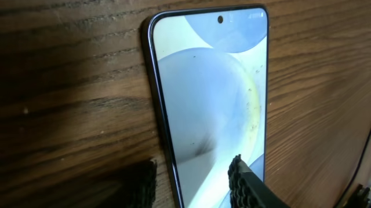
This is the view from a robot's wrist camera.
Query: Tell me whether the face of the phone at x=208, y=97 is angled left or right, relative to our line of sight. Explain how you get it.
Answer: Normal (right, down, forward): [0.52, 0.25, -0.82]
Result: Right
